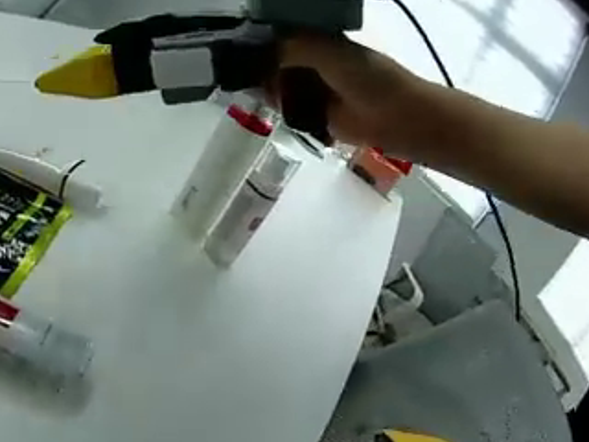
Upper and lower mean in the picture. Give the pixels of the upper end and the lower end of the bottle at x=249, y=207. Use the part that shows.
x=286, y=153 and x=211, y=260

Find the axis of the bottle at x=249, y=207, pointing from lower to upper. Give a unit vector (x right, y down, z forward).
x=0.60, y=-0.75, z=-0.28

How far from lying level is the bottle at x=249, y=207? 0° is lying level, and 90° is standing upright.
88 degrees

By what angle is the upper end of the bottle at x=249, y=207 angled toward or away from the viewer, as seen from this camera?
toward the viewer by 19 degrees

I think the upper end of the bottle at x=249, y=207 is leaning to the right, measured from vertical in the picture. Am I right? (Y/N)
Y

